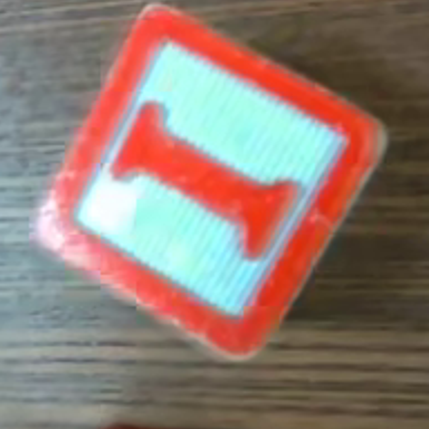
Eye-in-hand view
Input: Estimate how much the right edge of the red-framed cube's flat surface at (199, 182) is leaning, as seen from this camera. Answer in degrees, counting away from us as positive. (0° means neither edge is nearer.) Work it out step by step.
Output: Normal (right, down, forward): (-0.22, 0.04, -0.97)
Result: -14
